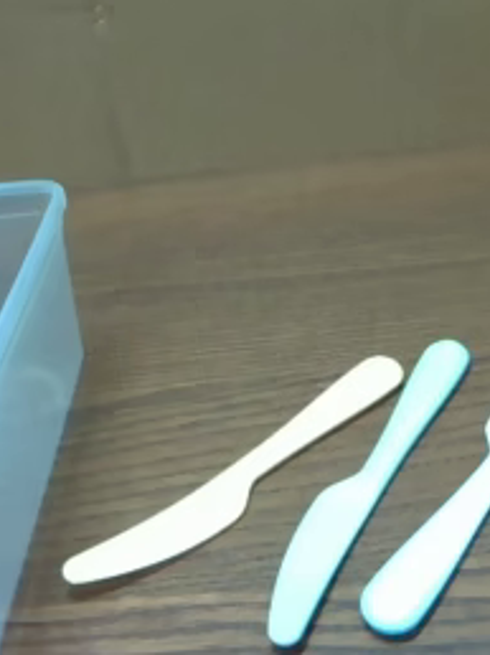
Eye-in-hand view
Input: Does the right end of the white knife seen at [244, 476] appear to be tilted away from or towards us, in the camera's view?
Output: Away from us
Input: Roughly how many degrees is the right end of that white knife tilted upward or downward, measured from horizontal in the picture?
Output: Upward by 37 degrees
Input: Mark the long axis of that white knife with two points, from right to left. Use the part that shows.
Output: [395, 361] and [78, 601]
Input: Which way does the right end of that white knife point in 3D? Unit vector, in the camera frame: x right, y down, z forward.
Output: [0.75, -0.46, 0.48]
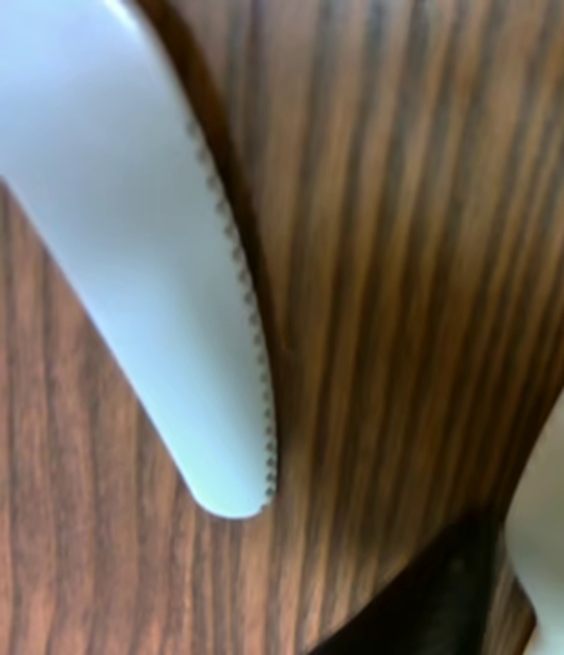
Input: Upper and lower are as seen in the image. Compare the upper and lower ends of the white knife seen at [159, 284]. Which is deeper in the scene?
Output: The lower end
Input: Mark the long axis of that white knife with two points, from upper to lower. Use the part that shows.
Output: [41, 0] and [253, 514]
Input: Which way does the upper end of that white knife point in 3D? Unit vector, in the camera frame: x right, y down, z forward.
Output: [-0.27, -0.91, -0.33]
